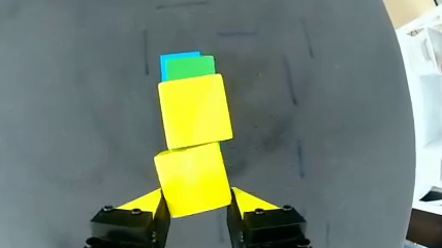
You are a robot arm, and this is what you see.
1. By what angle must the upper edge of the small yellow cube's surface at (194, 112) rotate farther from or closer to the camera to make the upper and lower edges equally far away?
Turn it 5 degrees closer to the camera
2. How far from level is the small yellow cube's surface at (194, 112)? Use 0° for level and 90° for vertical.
1 degree
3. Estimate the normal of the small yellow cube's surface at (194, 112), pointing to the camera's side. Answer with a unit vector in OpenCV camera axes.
x=0.15, y=-0.04, z=-0.99
